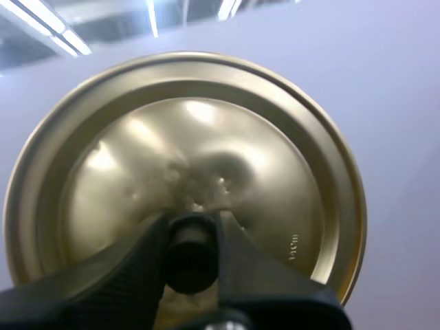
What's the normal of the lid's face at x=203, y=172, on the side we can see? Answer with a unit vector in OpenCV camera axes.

[0.01, 0.02, -1.00]

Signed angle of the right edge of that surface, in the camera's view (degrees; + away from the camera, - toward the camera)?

-3

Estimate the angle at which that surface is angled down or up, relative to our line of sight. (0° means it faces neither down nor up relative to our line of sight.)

down by 3 degrees

